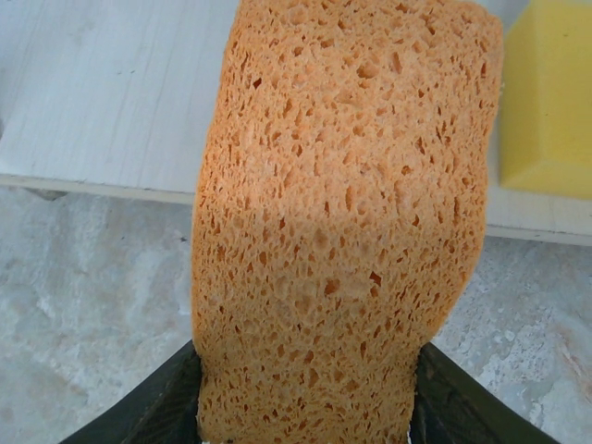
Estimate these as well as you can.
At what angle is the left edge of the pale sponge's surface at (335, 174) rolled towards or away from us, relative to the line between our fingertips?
1 deg away
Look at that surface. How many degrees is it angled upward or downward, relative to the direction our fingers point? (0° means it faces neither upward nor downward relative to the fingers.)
26 deg up
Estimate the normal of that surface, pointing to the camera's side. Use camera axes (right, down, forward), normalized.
(-0.05, 0.00, -1.00)
